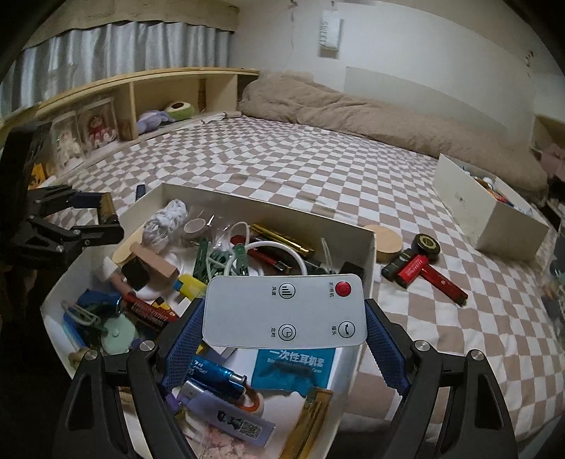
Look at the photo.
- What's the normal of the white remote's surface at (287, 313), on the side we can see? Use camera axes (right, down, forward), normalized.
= (-0.02, -0.55, -0.84)
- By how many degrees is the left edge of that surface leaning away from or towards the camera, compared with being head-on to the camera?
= 0°
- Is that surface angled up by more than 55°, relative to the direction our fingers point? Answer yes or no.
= No
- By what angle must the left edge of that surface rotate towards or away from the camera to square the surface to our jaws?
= Turn it 1° towards the camera
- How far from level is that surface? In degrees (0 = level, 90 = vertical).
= 22°
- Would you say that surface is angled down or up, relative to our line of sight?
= Up
